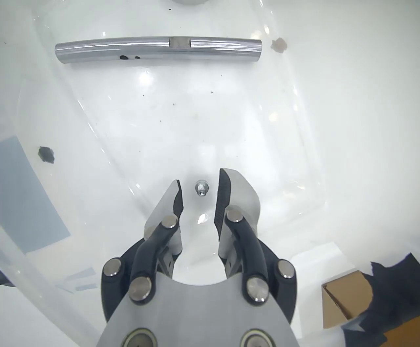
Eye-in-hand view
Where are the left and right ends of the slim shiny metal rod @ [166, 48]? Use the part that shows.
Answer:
[55, 54] and [261, 51]
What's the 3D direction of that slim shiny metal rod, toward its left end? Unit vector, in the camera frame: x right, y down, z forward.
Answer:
x=-1.00, y=0.03, z=-0.08
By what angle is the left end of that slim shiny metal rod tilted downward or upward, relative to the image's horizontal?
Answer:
1° downward
